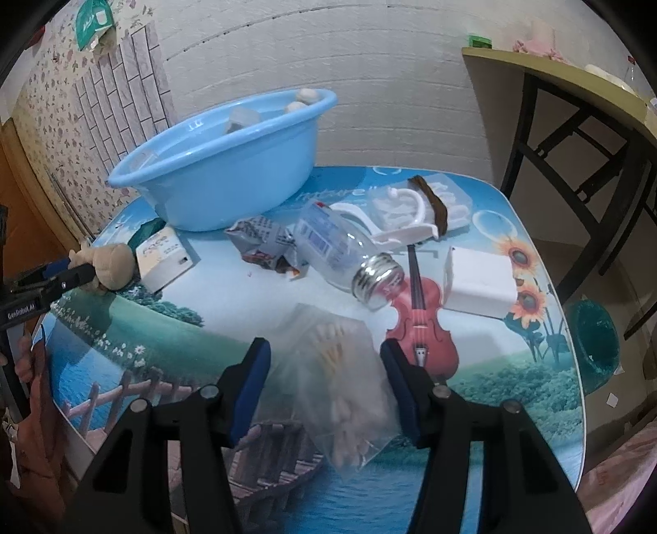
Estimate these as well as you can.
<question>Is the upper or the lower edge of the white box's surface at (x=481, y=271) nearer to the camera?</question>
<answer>the lower edge</answer>
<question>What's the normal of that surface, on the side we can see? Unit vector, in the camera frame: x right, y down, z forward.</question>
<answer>[-0.13, -0.65, -0.75]</answer>
